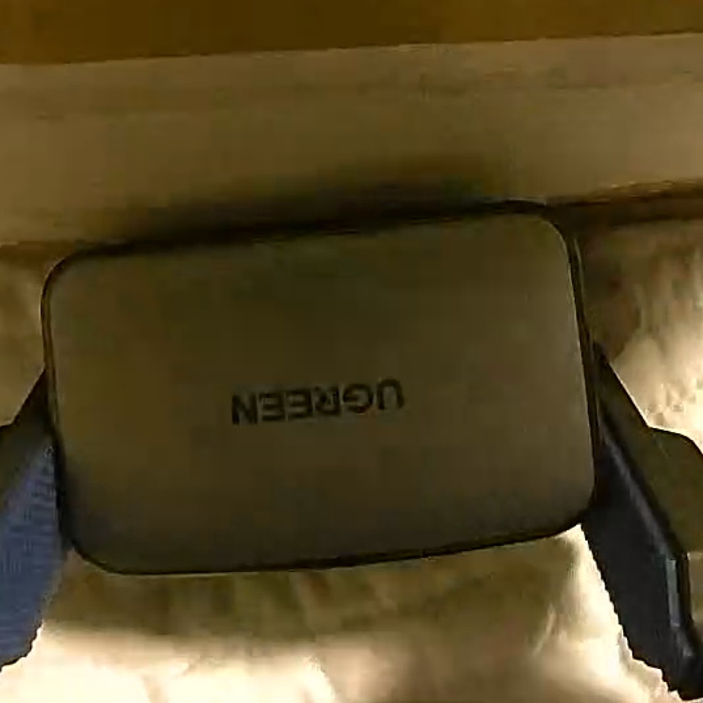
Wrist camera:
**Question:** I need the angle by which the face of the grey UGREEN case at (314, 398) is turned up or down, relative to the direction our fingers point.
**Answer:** 30° up

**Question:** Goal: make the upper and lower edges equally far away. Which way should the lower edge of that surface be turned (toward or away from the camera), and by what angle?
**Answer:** turn it 3° toward the camera

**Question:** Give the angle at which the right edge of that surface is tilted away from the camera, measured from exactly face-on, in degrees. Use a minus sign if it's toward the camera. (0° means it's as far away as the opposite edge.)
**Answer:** -3

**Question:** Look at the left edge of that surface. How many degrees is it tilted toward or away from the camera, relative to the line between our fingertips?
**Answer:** 3° away

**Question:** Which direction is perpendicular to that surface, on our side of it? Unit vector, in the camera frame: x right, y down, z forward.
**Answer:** x=-0.01, y=0.00, z=-1.00

